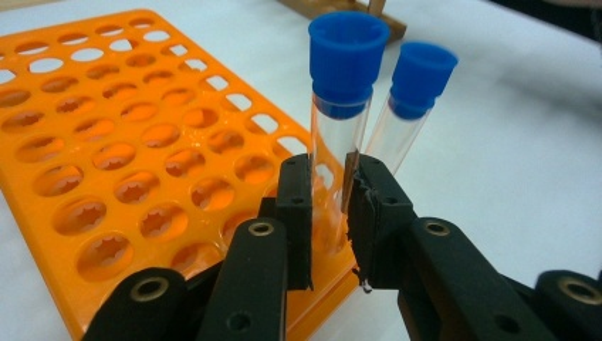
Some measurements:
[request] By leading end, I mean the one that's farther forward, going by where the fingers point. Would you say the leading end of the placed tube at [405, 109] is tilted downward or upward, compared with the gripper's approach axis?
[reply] Down
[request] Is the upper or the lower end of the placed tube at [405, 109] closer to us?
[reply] Upper
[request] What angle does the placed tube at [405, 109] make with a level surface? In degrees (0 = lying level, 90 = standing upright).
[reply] 89 degrees
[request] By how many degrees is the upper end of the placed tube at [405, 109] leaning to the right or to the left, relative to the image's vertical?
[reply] 25 degrees right
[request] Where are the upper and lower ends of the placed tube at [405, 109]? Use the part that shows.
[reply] [436, 45] and [378, 167]
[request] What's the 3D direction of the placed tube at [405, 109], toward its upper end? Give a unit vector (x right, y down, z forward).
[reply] [0.11, -0.63, -0.77]
